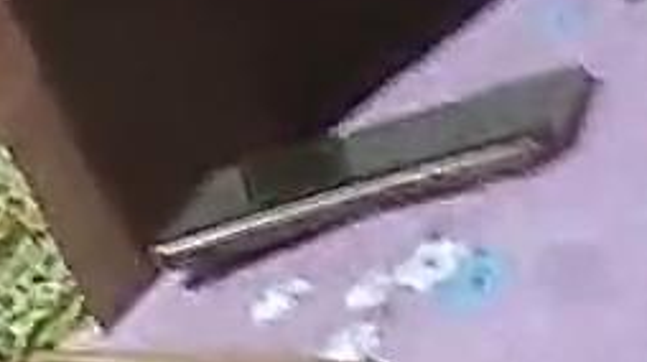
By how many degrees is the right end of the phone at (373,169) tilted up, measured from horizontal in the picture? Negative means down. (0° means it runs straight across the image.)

17

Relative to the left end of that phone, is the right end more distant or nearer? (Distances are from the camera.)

Nearer.

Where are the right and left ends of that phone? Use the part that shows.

(600,103) and (150,243)

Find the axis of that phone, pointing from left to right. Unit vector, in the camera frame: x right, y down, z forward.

[0.86, -0.25, -0.45]

